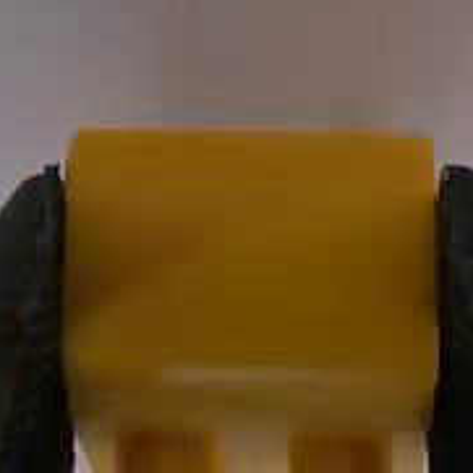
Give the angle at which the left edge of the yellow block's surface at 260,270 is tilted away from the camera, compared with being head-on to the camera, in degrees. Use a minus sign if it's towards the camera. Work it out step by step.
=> Normal (right, down, forward): (-0.02, -0.11, -0.99)
Result: 0
